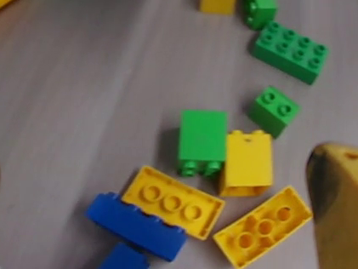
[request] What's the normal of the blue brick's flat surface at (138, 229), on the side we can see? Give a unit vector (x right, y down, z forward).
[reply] (0.06, -0.40, -0.91)
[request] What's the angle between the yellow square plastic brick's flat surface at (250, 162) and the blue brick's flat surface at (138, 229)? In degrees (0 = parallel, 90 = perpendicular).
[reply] 2°
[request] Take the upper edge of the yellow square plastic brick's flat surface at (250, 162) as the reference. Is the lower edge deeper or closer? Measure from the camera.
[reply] closer
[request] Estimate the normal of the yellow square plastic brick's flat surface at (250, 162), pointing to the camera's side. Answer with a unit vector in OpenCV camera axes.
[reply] (0.04, -0.38, -0.92)
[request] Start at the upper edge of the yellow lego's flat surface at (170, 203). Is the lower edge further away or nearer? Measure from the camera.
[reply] nearer
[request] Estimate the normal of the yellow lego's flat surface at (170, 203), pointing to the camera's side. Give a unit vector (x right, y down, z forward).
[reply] (0.05, -0.37, -0.93)
